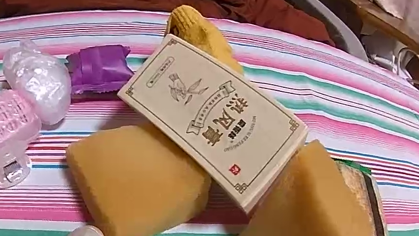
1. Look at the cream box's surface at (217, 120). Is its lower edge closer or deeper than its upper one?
Closer.
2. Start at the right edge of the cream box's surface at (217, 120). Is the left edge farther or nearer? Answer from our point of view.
Farther.
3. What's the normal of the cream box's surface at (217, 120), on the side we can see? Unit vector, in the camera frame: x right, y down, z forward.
x=-0.20, y=-0.39, z=-0.90
